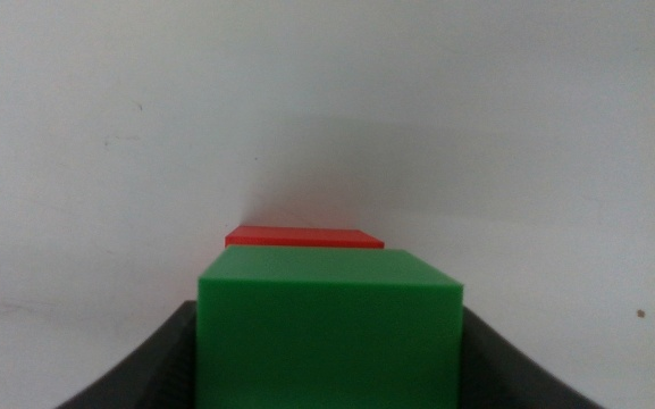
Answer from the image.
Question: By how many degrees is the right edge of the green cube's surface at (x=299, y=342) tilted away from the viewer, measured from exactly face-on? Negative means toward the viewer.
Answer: 0

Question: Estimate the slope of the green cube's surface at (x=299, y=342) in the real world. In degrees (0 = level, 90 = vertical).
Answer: 5°

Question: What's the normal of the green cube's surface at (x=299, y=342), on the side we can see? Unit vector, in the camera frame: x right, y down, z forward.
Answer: [0.06, 0.03, -1.00]

